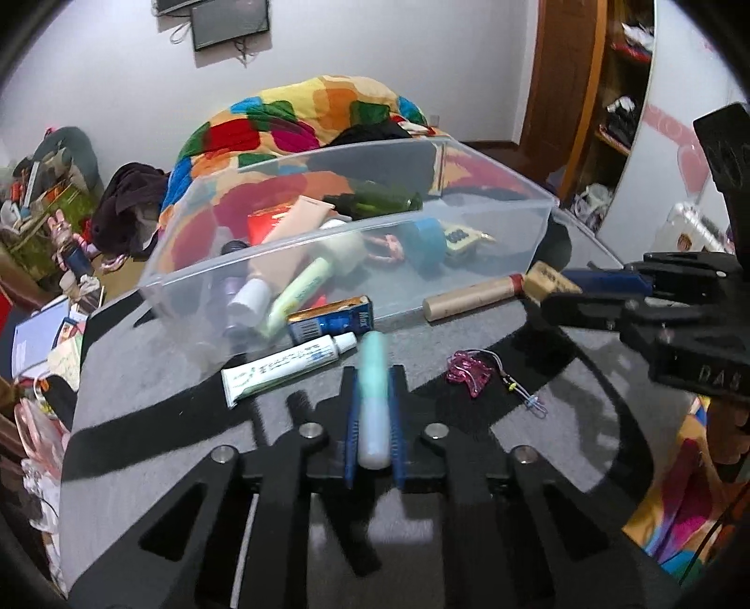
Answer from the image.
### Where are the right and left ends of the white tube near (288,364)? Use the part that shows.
(355,337) and (221,390)

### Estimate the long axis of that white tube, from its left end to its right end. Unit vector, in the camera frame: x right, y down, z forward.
x=0.90, y=-0.36, z=0.26

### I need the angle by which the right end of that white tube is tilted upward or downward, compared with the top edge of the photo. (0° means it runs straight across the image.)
22 degrees up

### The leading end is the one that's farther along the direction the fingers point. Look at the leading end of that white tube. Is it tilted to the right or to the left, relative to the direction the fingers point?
Right

